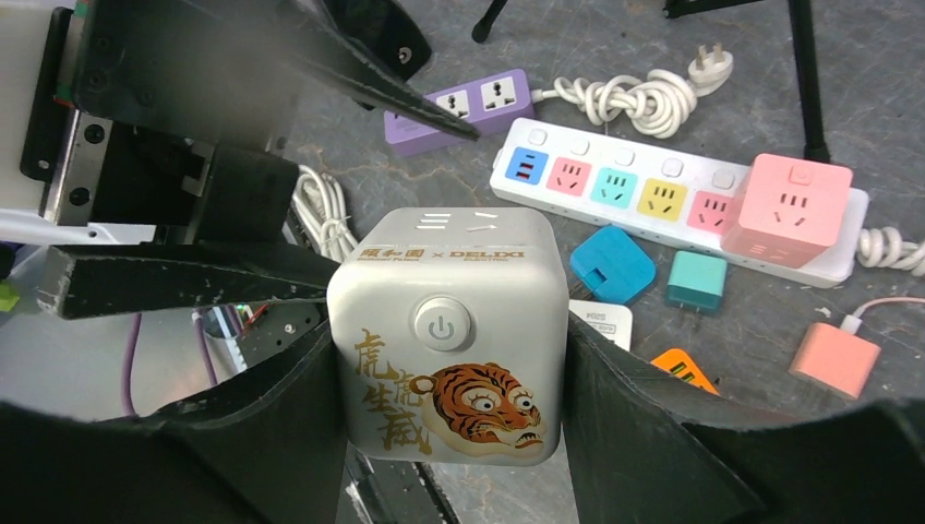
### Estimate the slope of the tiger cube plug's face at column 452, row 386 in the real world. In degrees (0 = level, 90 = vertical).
37 deg.

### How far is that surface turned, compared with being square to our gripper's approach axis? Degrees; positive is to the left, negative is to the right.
5

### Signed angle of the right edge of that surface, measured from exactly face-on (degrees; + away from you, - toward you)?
-6

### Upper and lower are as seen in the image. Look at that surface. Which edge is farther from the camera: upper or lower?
The lower edge.

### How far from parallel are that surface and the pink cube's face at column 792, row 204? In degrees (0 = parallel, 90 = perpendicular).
36 deg.

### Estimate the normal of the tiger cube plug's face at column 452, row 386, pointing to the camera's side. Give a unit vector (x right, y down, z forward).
x=-0.07, y=0.32, z=-0.95

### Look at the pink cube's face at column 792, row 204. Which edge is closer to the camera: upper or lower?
The lower edge.

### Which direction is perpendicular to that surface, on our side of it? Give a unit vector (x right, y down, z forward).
x=-0.30, y=-0.25, z=-0.92

